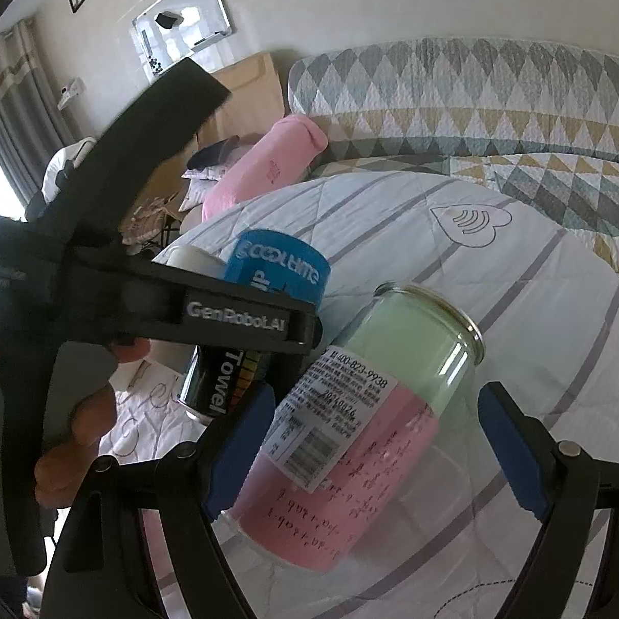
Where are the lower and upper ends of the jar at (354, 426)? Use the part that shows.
(265, 550) and (437, 293)

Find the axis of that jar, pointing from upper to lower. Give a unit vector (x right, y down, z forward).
x=-0.60, y=0.74, z=-0.30

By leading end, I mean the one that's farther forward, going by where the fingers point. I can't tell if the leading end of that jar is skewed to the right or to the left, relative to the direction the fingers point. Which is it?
Right

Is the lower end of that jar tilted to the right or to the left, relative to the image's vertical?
Left

